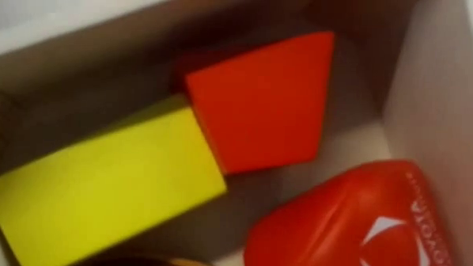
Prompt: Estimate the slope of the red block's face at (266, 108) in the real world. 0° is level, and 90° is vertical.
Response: 8°

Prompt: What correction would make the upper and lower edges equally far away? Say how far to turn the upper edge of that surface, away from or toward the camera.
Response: 0°

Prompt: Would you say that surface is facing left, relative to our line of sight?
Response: No

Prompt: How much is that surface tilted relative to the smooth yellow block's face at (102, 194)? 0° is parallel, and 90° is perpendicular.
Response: 8°

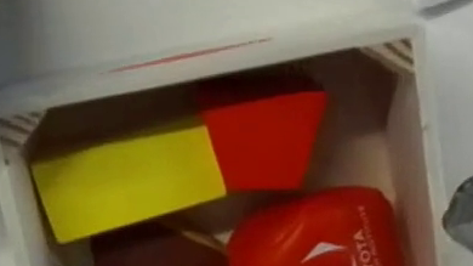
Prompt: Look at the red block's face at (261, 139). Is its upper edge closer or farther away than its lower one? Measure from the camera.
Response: Closer

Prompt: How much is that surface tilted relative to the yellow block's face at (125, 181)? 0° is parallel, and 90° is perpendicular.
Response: 6°

